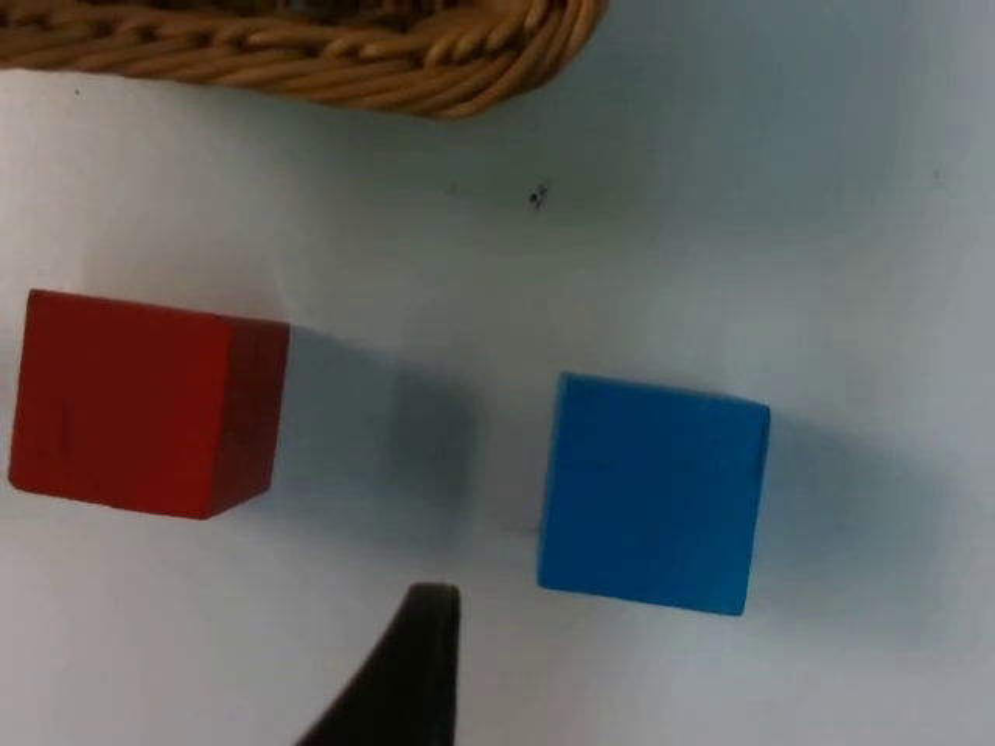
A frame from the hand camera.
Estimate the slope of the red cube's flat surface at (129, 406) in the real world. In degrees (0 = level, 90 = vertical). 1°
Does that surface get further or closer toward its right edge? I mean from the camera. Closer
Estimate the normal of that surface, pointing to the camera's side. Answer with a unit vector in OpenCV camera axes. x=-0.07, y=0.00, z=-1.00
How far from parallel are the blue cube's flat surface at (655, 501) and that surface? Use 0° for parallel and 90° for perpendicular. 1°
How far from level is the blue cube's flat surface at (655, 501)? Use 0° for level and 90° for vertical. 1°
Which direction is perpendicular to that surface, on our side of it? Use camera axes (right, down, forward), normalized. x=-0.06, y=0.00, z=-1.00
